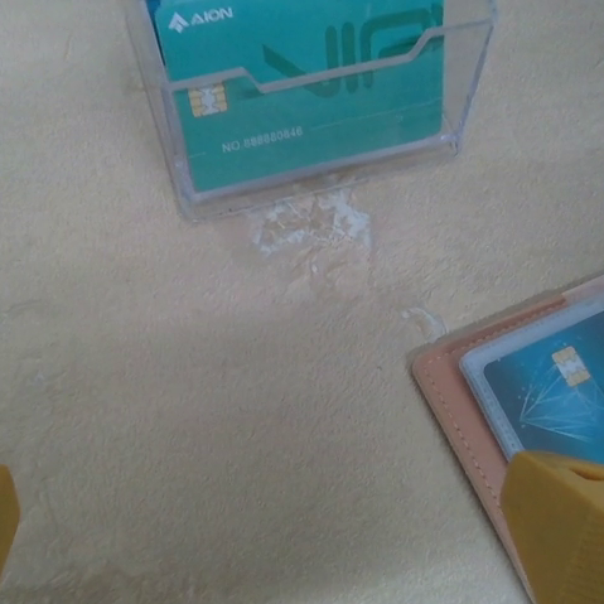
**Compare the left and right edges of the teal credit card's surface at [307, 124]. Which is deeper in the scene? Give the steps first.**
Normal (right, down, forward): [0.33, 0.63, -0.71]
Result: the right edge

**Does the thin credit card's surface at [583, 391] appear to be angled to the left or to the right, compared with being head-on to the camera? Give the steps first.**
Normal (right, down, forward): [0.13, -0.30, -0.94]
Result: to the right

